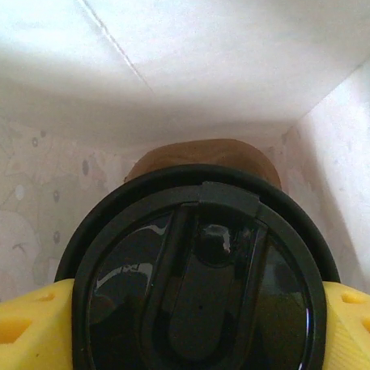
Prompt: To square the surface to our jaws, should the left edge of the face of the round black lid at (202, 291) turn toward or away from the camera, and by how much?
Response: turn it 1 deg away from the camera

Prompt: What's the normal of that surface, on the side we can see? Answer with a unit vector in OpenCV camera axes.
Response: [-0.03, -0.16, -0.99]

